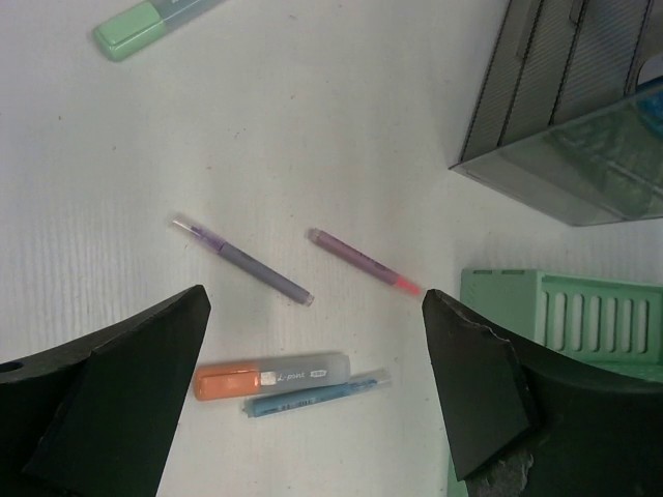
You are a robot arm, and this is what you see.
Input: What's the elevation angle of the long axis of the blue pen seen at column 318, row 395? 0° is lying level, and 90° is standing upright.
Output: 4 degrees
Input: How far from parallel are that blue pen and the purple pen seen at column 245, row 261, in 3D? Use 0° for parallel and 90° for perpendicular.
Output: 38 degrees
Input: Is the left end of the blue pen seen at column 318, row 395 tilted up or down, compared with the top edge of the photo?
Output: down
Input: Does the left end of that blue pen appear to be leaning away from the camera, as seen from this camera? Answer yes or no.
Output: no
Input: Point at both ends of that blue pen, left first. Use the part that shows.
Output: column 244, row 412 and column 390, row 378
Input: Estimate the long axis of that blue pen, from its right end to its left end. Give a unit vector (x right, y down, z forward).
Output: (-0.92, 0.08, -0.38)
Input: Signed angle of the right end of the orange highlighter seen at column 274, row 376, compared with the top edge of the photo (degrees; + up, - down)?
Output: 7
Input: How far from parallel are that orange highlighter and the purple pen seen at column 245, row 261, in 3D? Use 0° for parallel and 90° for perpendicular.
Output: 34 degrees
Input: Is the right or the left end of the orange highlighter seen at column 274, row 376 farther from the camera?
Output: the right end
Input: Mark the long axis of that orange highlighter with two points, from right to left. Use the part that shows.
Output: column 350, row 366 and column 193, row 386
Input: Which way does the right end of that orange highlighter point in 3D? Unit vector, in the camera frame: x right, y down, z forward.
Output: (0.92, 0.00, 0.40)
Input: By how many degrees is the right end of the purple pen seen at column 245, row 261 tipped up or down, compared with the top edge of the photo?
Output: 32 degrees down
